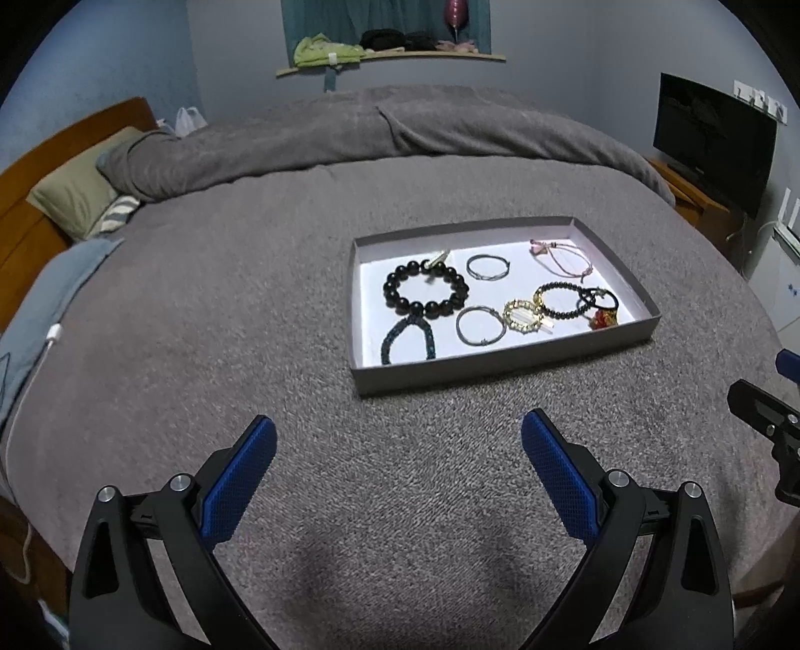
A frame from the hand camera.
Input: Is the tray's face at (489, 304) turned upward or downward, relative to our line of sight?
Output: up
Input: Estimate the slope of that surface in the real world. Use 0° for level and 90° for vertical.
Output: 1°
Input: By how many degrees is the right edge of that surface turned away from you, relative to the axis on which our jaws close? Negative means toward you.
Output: -7
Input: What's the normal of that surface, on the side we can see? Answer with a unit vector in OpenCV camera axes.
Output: [-0.10, -0.68, -0.73]
